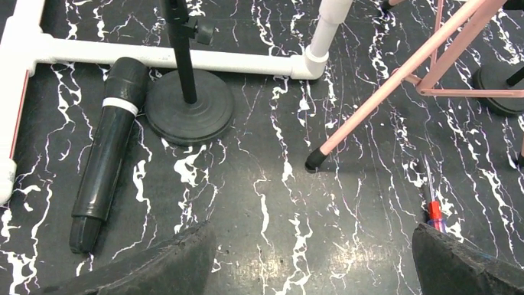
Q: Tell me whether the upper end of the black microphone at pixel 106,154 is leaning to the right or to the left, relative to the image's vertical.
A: Right
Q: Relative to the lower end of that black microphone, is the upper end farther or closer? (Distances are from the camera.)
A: Farther
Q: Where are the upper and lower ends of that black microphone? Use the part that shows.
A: 136,60 and 75,252
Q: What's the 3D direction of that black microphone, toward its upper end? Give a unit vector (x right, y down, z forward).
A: (0.14, -0.90, 0.42)
